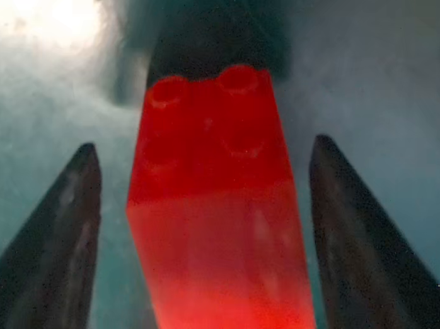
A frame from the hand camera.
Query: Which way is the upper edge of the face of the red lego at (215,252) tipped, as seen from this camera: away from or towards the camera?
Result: towards the camera
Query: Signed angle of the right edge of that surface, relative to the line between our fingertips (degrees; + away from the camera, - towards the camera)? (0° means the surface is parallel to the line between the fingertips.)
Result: -1
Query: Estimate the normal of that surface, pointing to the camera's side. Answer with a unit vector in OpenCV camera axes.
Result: (0.04, 0.64, -0.77)
